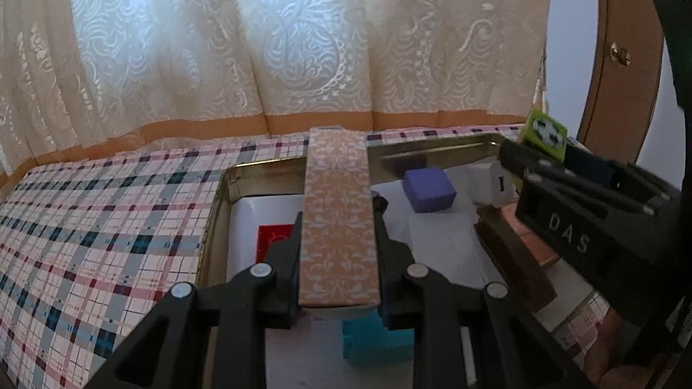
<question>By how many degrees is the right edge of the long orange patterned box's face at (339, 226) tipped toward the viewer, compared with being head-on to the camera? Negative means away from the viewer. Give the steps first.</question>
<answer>Normal (right, down, forward): (0.05, -0.54, -0.84)
Result: -2</answer>
